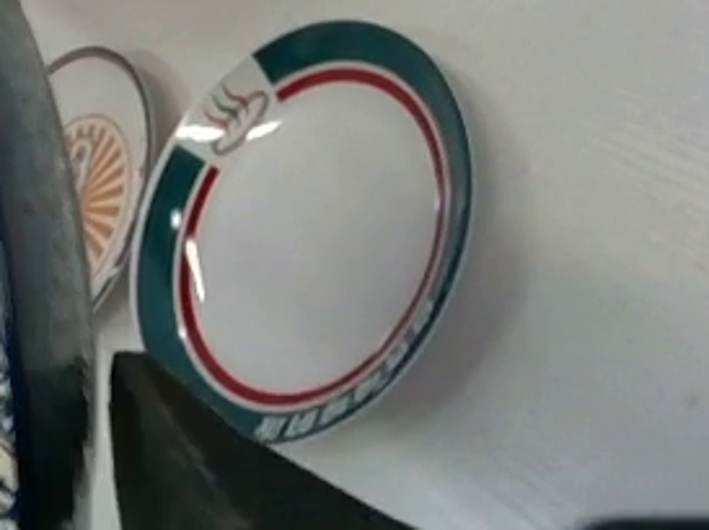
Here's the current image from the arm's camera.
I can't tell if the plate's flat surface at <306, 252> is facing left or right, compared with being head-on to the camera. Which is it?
left
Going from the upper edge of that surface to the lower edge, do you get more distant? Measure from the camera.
no
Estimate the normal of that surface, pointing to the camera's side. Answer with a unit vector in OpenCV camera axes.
[-0.62, -0.26, -0.74]
